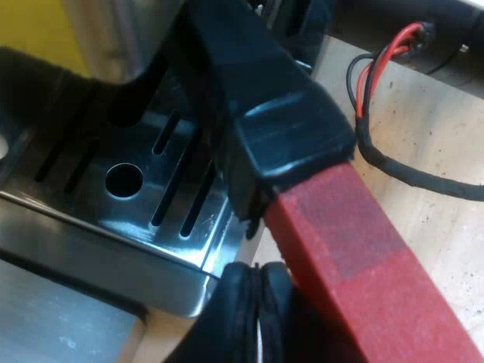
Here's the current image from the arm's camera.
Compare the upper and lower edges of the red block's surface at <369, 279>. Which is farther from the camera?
upper
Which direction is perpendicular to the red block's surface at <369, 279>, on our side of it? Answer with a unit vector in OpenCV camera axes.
[0.07, -0.41, -0.91]
